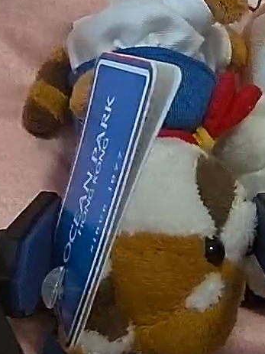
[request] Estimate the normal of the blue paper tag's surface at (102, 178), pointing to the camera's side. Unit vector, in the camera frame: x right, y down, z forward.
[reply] [-0.68, -0.08, -0.73]
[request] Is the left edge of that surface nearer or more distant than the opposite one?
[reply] More distant.
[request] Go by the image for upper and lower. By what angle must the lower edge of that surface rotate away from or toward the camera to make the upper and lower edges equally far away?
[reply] Turn it away from the camera by 6 degrees.
